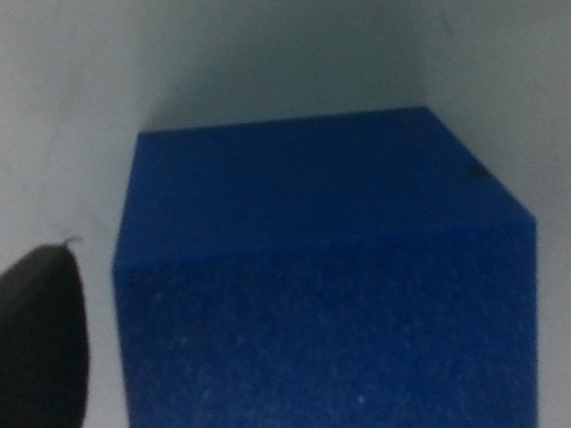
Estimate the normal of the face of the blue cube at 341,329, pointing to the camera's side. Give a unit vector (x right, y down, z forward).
x=0.12, y=0.39, z=-0.91
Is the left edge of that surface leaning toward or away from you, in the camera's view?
Toward
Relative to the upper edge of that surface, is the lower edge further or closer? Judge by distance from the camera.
Further
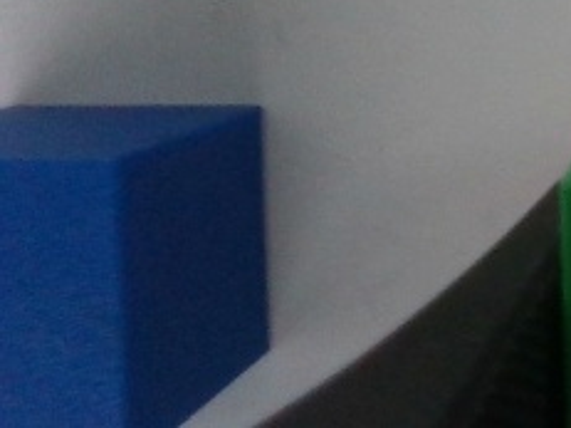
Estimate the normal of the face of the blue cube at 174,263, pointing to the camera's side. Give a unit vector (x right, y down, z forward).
x=0.89, y=0.02, z=-0.46
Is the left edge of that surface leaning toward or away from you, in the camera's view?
Toward
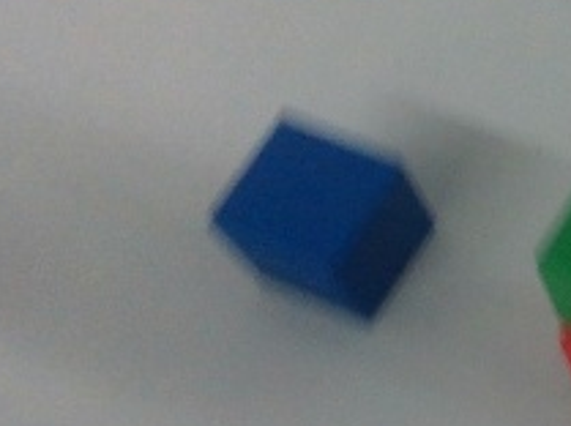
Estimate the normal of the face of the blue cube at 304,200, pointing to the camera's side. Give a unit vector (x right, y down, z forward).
x=-0.31, y=-0.50, z=-0.81
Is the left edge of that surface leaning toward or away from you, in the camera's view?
Away
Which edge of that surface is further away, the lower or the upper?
Upper
